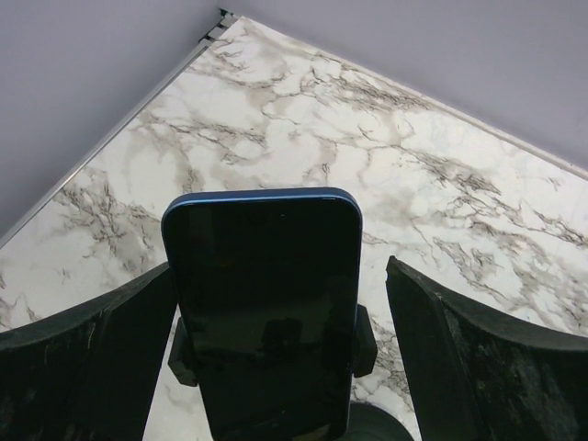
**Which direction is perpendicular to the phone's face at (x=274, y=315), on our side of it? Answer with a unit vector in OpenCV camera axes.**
[0.05, 0.43, -0.90]

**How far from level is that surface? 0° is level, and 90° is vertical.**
49 deg

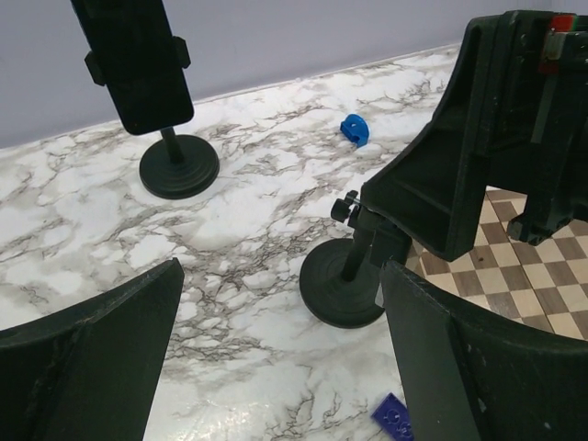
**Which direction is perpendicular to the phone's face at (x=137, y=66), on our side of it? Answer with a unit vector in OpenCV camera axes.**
[0.35, 0.56, -0.75]

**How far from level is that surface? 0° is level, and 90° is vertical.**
70 deg

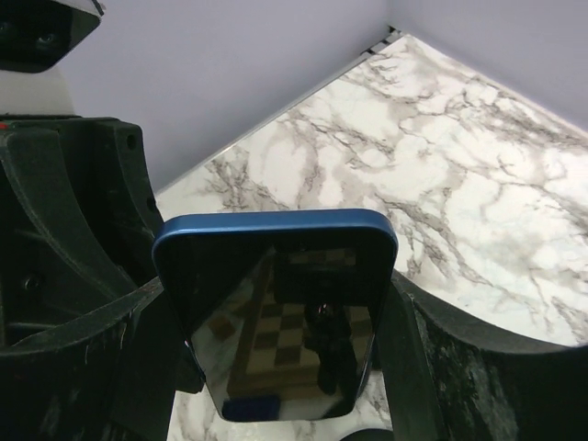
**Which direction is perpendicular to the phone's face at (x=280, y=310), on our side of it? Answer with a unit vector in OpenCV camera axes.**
[0.05, 0.62, -0.78]

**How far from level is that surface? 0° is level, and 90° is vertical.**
69 deg

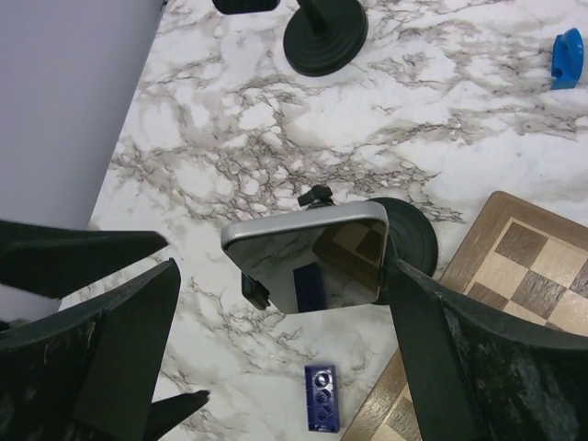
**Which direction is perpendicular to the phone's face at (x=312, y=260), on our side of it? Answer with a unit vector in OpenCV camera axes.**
[0.06, 0.86, -0.51]

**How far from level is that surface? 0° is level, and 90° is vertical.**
75 deg

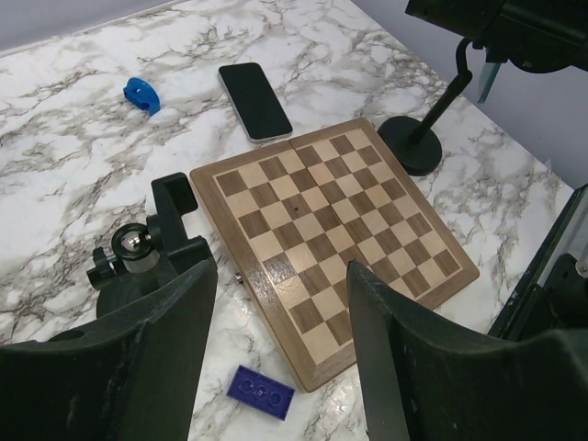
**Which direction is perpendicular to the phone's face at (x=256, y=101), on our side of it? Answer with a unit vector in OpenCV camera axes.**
[0.24, -0.44, -0.87]

